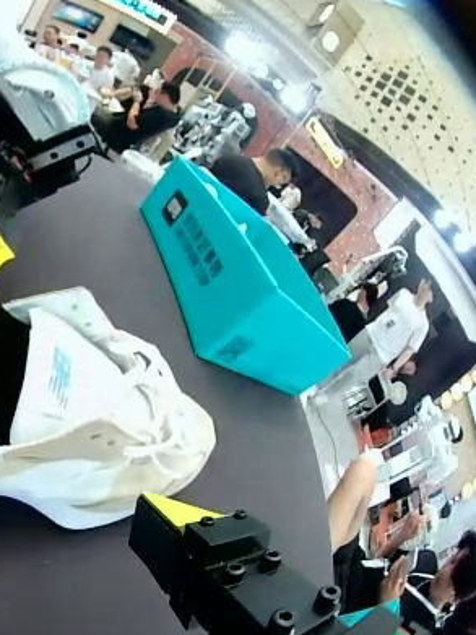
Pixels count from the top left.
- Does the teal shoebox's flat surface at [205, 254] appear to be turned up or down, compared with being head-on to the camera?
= up
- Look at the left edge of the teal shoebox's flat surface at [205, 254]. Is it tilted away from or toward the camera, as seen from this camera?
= away from the camera
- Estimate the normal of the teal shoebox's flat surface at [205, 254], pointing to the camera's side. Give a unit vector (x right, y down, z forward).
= x=-0.58, y=-0.31, z=-0.75
